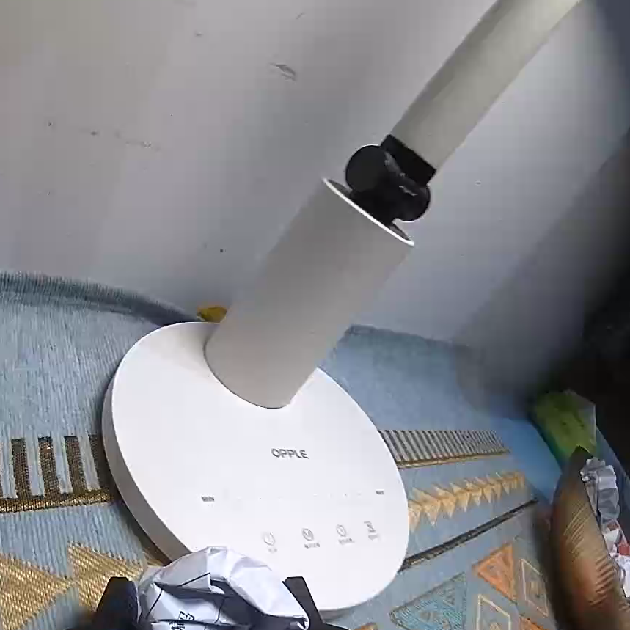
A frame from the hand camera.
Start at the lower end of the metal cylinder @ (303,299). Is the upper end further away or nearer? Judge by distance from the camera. Nearer.
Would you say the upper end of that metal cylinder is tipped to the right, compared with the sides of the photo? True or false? True.
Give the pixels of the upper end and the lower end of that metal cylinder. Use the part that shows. (373,208) and (233,392)
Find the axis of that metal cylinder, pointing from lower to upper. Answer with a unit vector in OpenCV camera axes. (0.58, -0.73, -0.36)
